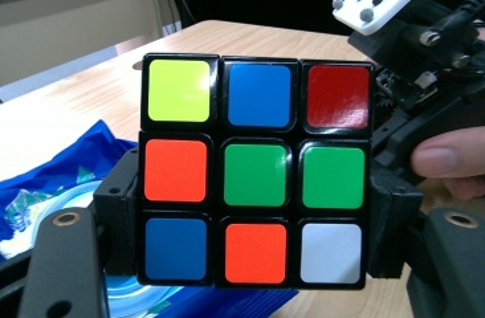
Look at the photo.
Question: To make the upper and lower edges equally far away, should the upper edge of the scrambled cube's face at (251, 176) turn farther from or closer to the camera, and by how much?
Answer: Turn it farther from the camera by 5°.

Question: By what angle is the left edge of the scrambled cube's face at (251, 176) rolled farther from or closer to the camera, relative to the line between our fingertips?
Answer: Farther by 3°.

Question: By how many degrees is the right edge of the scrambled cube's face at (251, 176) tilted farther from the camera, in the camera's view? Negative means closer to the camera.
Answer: 5

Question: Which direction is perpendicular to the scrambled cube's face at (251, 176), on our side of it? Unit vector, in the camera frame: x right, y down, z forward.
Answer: [0.05, 0.03, -1.00]

